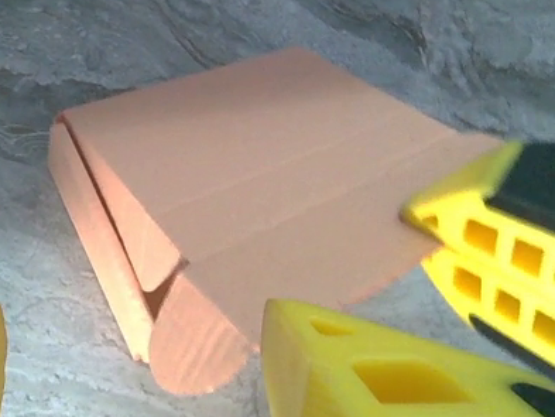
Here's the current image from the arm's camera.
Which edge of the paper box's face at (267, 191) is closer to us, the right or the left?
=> Left.
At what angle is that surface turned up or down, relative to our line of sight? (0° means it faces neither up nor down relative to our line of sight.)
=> Up by 53°.
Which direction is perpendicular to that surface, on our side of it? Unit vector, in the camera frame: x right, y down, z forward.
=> [0.12, -0.78, -0.62]
